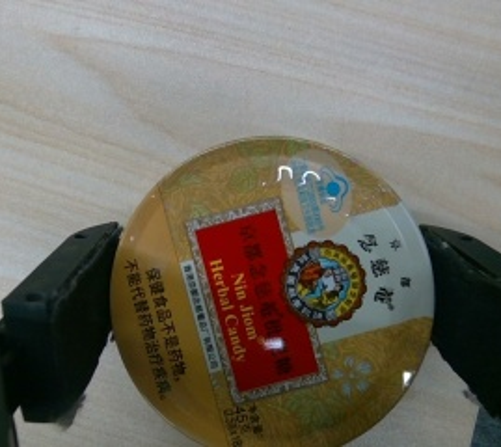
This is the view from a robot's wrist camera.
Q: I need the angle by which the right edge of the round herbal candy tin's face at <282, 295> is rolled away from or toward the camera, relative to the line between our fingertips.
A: 0°
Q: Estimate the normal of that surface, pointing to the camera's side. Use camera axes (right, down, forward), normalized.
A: [0.05, -0.03, -1.00]
